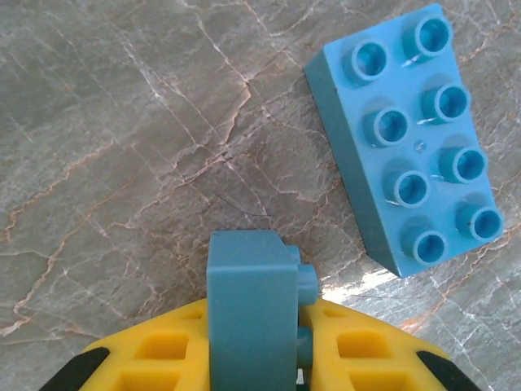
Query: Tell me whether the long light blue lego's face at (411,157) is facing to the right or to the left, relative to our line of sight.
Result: right
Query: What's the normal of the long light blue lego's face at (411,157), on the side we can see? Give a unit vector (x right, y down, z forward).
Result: (0.10, 0.11, -0.99)
